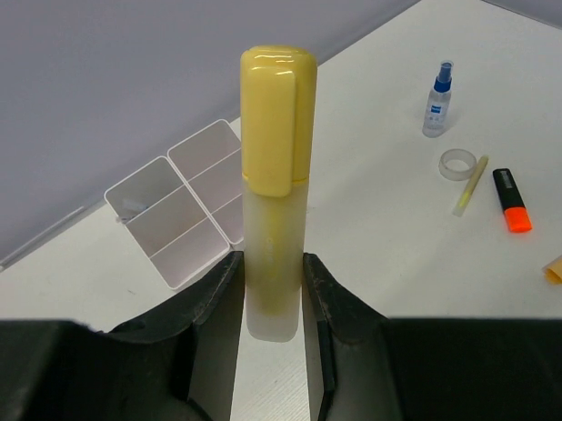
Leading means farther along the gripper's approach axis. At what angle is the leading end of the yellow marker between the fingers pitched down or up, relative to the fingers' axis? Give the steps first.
Ends: upper (277, 46); lower (272, 341)
Axis, lower to upper (right, down, forward): (0.03, -0.85, -0.52)
Fingers: (0.02, -0.75, 0.66)
Result: 72 deg up.
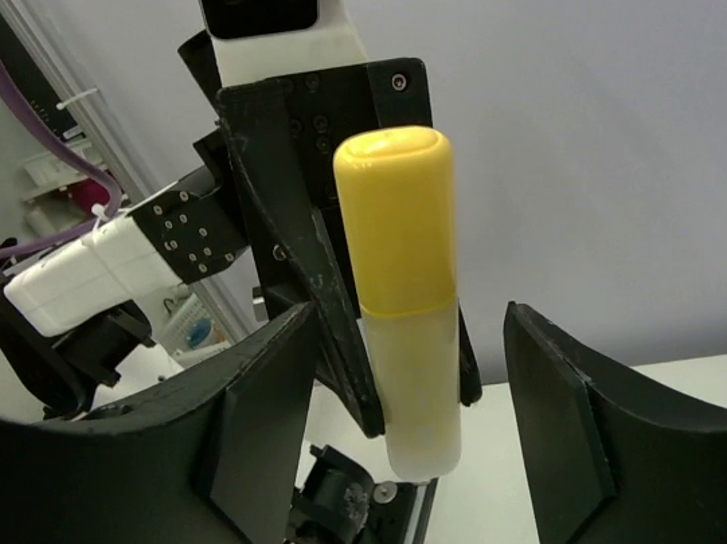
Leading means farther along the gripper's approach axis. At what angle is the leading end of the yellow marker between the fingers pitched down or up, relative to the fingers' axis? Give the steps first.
Ends: upper (385, 129); lower (433, 479)
Axis, lower to upper (right, down, forward): (-0.15, -0.81, -0.57)
Fingers: (0.06, -0.80, 0.60)
Result: 73 deg up.
